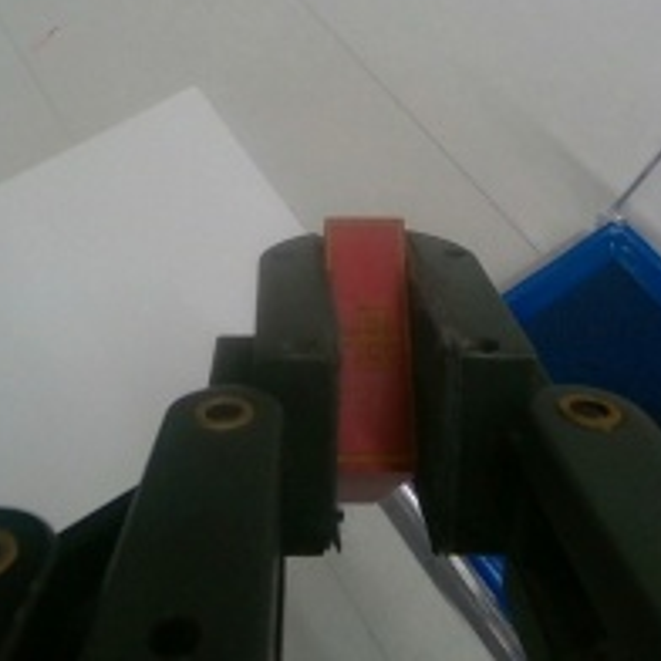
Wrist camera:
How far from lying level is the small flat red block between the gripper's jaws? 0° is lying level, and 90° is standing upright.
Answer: 3 deg
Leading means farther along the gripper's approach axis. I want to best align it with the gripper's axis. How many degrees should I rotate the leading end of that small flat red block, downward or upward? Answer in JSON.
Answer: {"turn": "down", "degrees": 47}
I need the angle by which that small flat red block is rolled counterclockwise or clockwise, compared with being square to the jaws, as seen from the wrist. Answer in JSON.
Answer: {"direction": "none", "degrees": 0}
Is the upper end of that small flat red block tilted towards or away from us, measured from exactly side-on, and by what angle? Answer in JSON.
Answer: {"direction": "away", "degrees": 19}
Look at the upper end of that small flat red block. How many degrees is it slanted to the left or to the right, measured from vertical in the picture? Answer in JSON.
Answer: {"direction": "left", "degrees": 3}
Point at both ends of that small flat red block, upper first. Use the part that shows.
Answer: (371, 216) and (384, 497)
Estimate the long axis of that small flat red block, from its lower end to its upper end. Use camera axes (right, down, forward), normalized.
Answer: [-0.02, -0.94, 0.35]
